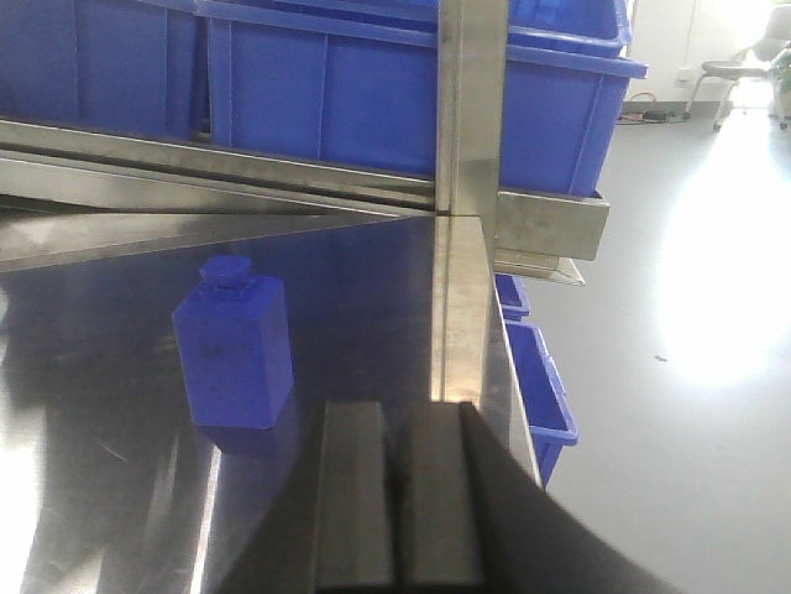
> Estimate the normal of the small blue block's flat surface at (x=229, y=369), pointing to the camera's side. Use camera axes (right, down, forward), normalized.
(-0.11, 0.48, -0.87)
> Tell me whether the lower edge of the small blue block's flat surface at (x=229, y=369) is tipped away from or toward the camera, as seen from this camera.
Away from the camera
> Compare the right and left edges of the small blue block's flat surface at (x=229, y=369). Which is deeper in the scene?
The left edge
